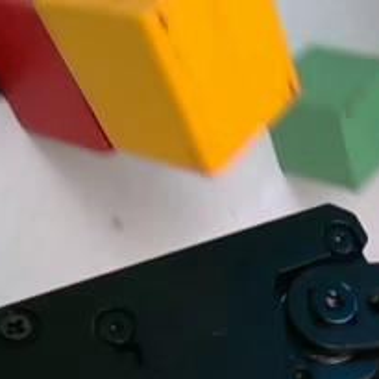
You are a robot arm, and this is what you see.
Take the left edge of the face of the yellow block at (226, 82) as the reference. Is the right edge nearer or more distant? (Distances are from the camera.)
More distant.
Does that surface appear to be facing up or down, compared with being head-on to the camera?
Down.
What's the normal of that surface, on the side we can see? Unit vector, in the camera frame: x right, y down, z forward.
x=0.68, y=0.22, z=-0.70
